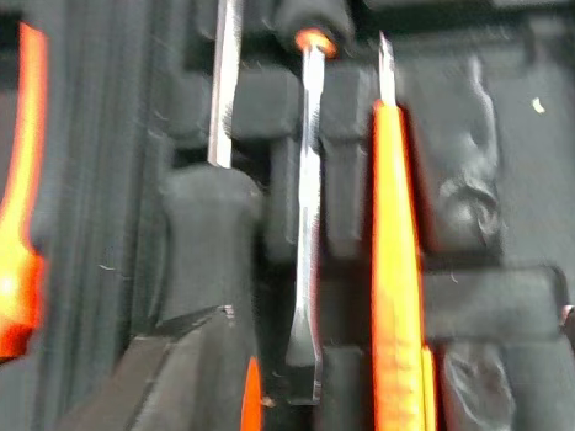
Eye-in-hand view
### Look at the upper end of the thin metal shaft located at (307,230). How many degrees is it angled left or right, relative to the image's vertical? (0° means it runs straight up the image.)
2° right.

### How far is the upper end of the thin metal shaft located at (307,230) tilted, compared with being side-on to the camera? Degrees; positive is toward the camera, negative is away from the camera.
-22

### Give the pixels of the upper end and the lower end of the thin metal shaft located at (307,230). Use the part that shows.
(313,47) and (302,398)

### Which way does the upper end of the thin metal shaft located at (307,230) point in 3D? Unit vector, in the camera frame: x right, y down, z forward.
[0.05, -0.93, 0.35]

